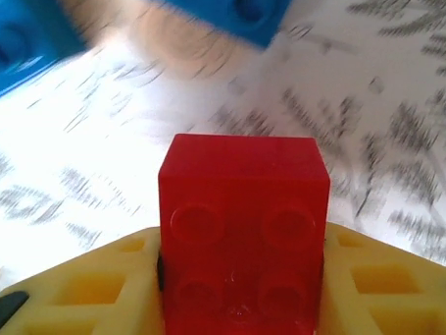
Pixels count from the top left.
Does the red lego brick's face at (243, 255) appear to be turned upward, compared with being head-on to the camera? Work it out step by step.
Normal (right, down, forward): (-0.06, 0.37, -0.93)
Result: Nope.
